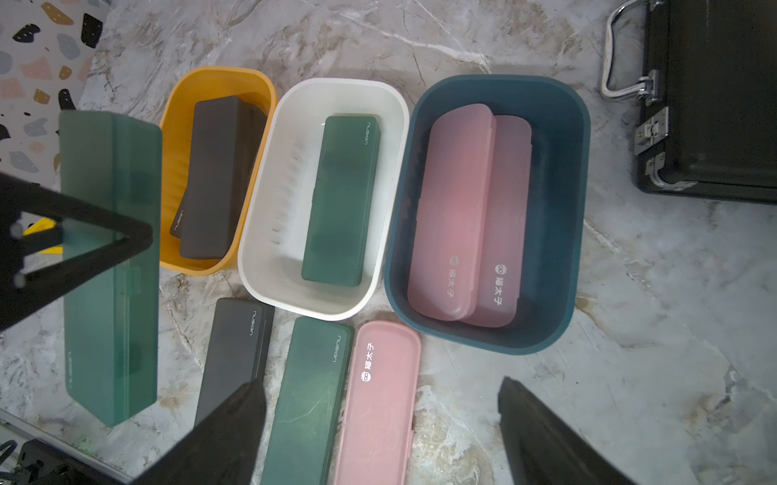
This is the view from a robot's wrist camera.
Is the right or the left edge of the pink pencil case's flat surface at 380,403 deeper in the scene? The left edge.
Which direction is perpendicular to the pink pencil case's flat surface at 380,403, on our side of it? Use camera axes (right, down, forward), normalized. (-0.15, -0.16, -0.98)
